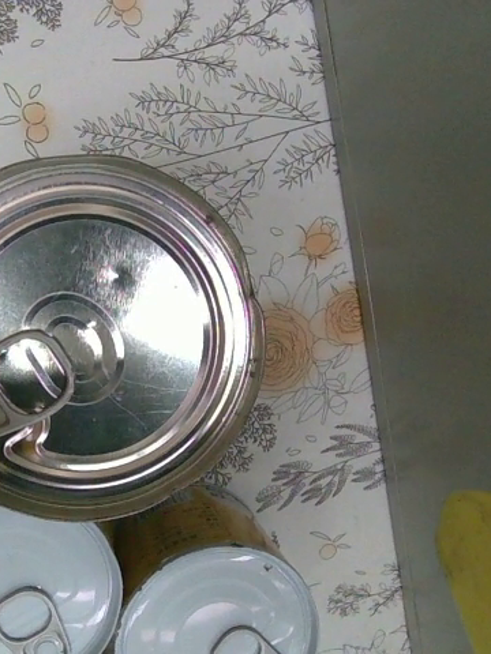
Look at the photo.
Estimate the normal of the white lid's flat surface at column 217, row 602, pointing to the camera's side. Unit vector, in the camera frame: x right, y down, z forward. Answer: x=0.35, y=0.09, z=-0.93
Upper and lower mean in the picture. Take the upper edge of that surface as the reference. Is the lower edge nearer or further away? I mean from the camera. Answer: further away
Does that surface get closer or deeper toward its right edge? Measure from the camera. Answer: deeper
